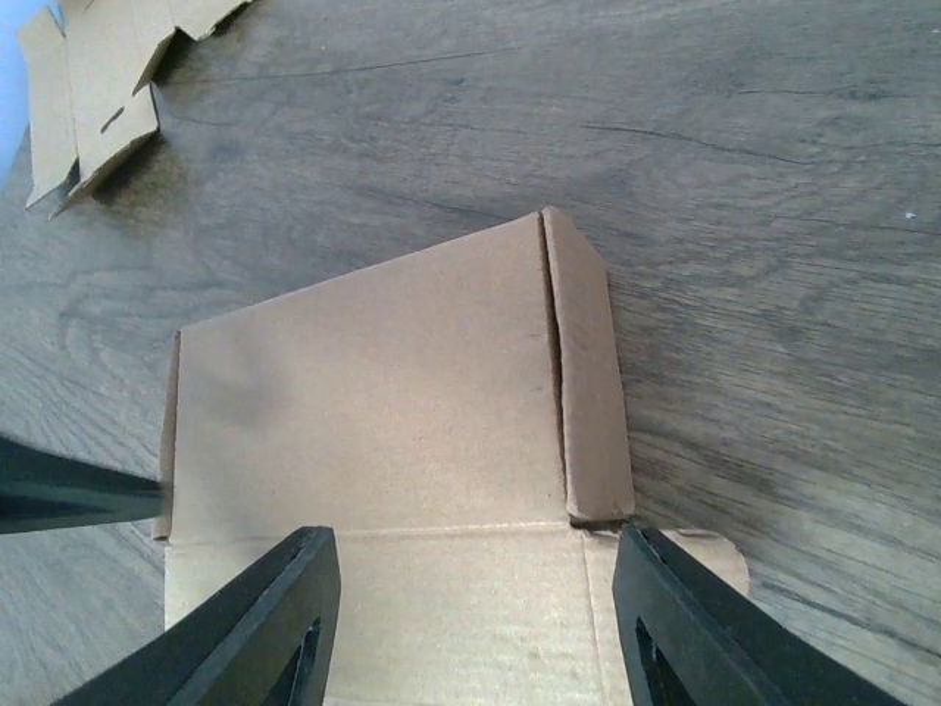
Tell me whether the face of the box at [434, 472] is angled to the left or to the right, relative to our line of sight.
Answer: To the left.
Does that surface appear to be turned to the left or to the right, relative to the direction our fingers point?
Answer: To the left.
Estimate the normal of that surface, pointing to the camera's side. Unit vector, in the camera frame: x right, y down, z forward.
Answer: x=-0.48, y=-0.19, z=-0.86
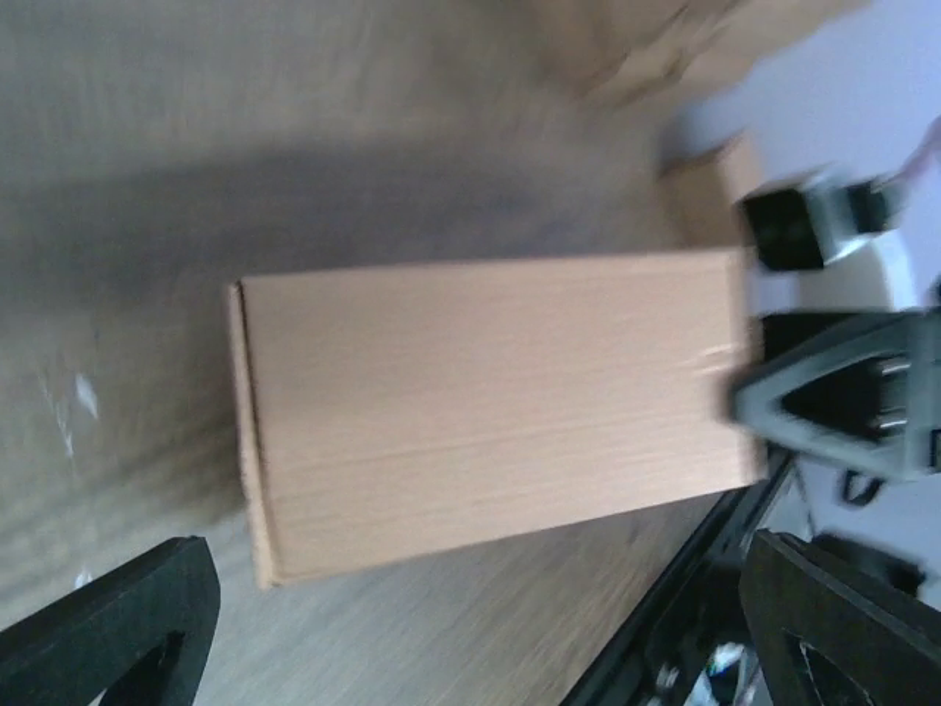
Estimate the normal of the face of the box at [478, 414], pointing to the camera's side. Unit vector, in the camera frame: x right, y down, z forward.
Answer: x=0.32, y=-0.04, z=-0.95
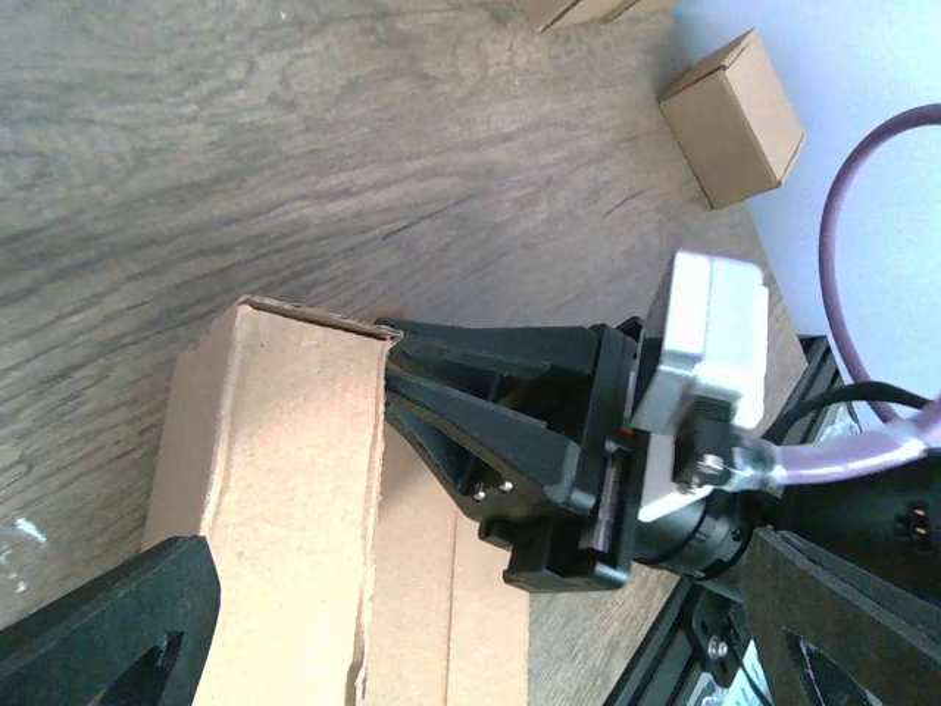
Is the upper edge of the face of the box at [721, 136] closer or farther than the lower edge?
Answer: Closer.
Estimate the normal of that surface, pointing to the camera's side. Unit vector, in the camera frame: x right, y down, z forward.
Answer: x=-0.55, y=0.64, z=-0.54
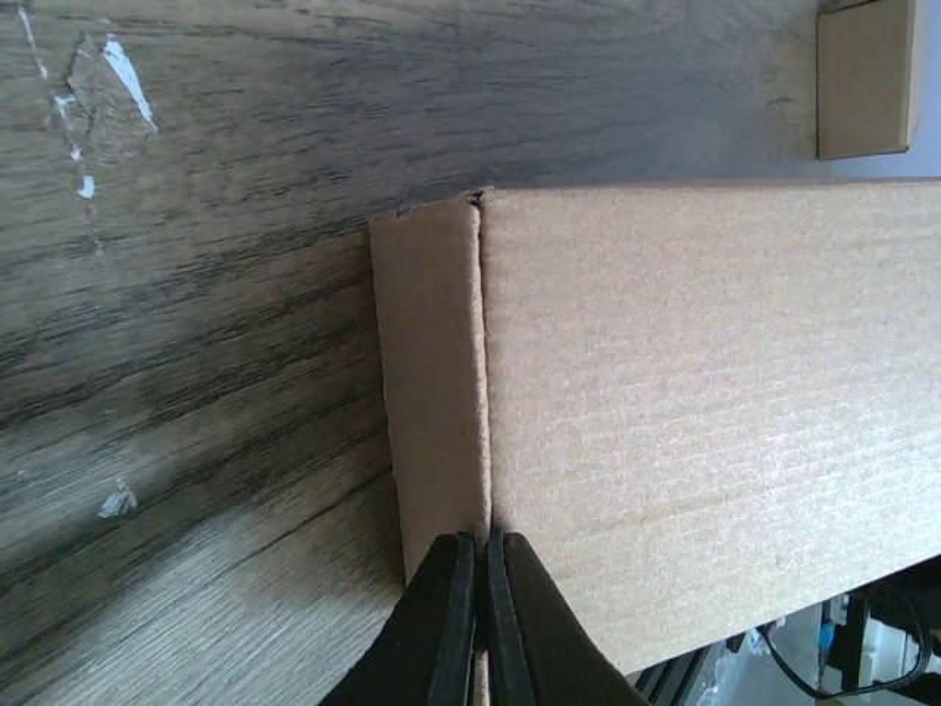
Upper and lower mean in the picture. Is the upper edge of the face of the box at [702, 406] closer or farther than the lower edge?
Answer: Closer.
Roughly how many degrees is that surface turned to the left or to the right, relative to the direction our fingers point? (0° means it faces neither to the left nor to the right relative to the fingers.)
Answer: To the right by 27°.
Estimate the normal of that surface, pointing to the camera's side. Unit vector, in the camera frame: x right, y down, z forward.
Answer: x=0.43, y=0.14, z=-0.89
